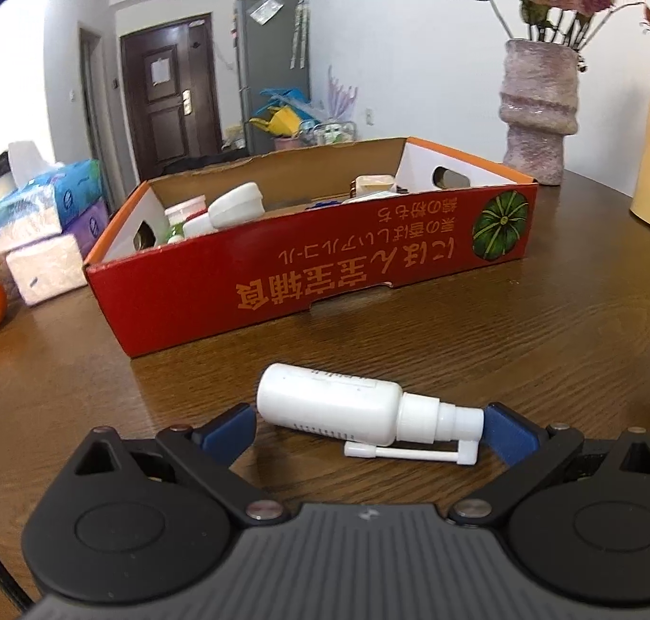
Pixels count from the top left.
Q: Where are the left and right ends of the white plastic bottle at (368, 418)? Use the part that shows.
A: (258, 387) and (480, 442)
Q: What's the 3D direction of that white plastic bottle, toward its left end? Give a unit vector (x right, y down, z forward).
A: x=-0.95, y=-0.23, z=0.20
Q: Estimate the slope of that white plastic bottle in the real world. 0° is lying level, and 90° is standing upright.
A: 9°
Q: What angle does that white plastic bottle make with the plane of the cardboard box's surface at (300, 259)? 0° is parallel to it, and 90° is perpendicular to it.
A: 35°
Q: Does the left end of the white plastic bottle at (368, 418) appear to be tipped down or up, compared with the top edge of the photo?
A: Up
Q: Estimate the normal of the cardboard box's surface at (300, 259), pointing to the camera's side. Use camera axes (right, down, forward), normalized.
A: x=0.30, y=0.58, z=-0.76
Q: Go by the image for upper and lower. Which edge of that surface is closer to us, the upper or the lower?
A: Upper
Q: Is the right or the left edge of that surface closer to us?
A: Left
